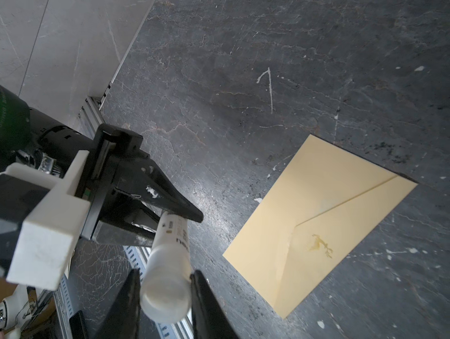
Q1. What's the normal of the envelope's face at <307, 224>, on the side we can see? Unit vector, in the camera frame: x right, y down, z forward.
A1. (-0.36, -0.06, -0.93)

